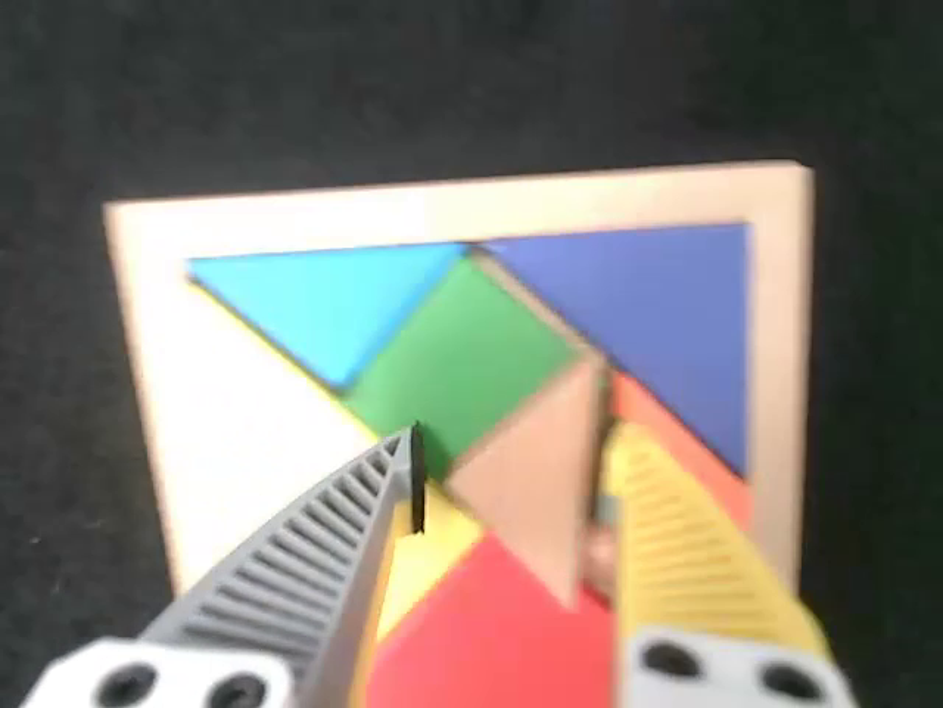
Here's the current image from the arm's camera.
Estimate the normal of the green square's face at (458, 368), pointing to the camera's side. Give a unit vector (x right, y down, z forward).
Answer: x=0.04, y=0.24, z=-0.97
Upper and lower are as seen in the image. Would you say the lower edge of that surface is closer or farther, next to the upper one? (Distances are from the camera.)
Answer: farther
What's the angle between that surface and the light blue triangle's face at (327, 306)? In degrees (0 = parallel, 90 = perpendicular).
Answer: 1°
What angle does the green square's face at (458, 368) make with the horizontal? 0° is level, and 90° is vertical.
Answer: 2°
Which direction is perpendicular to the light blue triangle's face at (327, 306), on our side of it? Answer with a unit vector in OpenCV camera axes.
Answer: x=0.06, y=0.24, z=-0.97
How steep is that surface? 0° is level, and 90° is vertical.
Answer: 1°
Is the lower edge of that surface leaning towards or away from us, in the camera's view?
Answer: away from us
